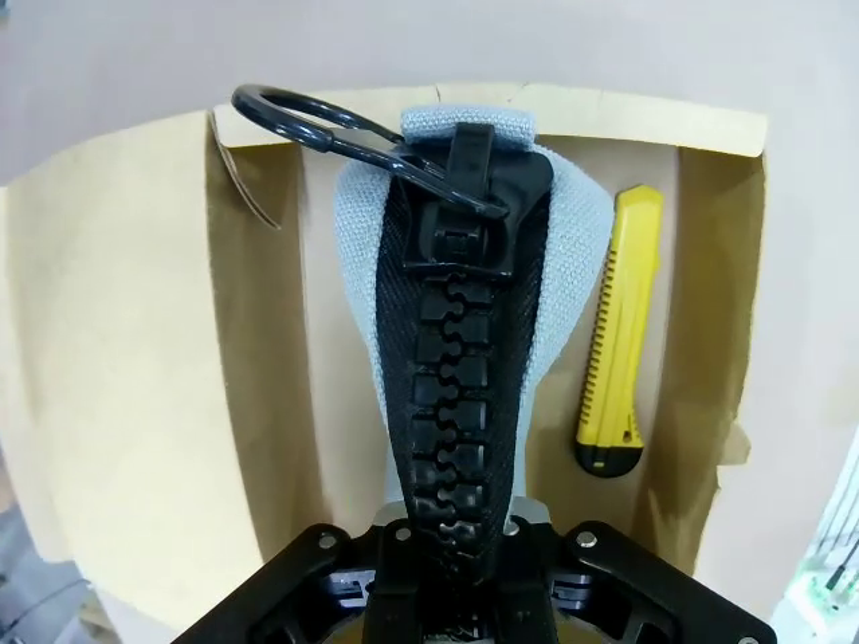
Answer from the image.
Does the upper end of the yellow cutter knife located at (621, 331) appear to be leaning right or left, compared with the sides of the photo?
Right.
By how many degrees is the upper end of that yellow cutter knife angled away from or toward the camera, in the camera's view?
Toward by 10 degrees.
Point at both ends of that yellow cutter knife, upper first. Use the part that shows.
(638, 185) and (592, 475)
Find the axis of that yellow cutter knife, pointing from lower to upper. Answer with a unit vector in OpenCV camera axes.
(0.09, -0.98, -0.18)
